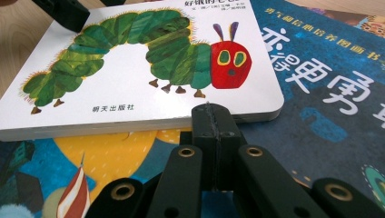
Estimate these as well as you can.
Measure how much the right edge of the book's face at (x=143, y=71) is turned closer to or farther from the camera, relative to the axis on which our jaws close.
Closer by 6°
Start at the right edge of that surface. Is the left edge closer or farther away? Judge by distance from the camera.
Farther away
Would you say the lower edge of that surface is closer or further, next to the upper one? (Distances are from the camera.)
Closer
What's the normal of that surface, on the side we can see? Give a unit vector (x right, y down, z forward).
[-0.10, -0.55, -0.83]
